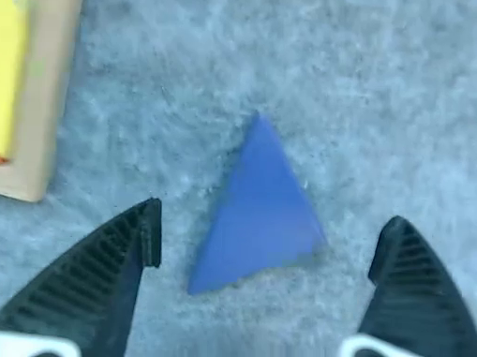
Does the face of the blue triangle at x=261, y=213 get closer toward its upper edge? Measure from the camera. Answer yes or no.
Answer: Yes.
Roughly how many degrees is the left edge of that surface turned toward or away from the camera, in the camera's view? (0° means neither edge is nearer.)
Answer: 5 degrees toward the camera.
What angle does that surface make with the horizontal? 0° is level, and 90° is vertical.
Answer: 2 degrees.
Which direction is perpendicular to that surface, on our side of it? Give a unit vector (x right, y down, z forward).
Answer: [0.04, 0.32, -0.95]
